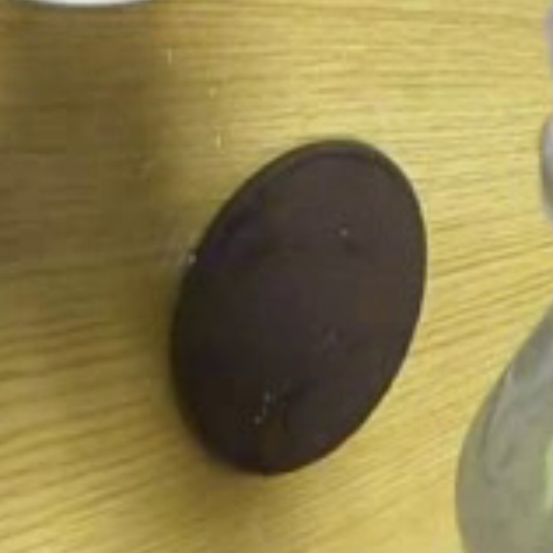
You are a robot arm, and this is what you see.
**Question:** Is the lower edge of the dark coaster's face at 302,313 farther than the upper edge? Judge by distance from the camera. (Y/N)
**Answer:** Y

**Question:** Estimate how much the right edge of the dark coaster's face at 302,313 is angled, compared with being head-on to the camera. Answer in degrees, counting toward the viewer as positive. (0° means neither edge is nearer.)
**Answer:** -51

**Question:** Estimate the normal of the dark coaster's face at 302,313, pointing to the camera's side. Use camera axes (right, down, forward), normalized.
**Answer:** [0.74, 0.22, -0.64]

